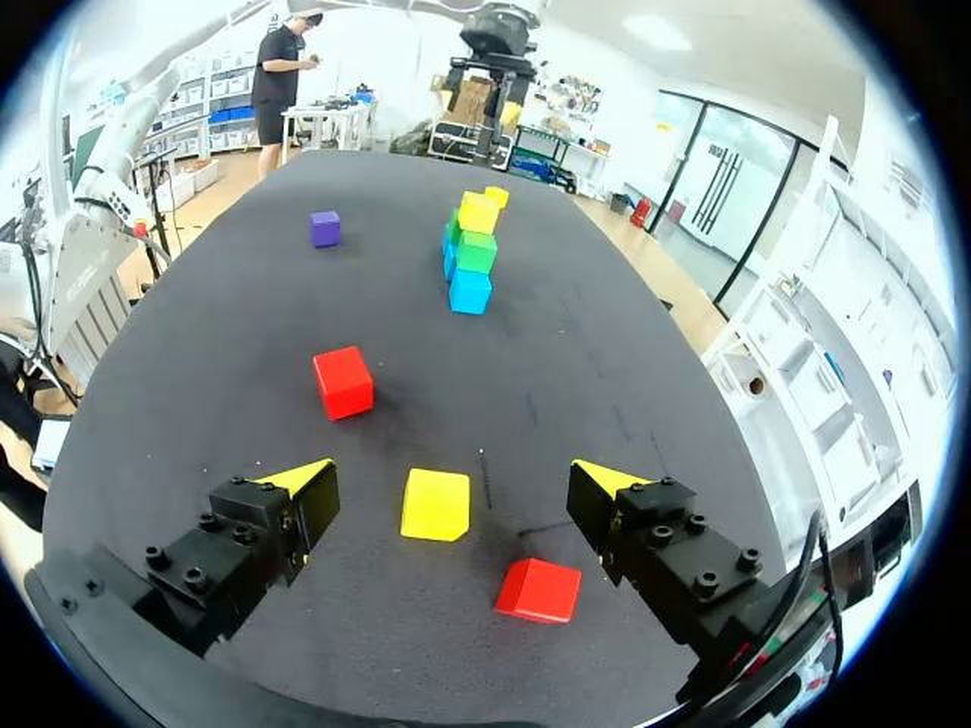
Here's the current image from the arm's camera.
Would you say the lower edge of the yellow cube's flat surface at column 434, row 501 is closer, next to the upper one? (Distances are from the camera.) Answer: yes
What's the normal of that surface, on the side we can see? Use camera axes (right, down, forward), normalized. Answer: x=0.26, y=-0.64, z=-0.72
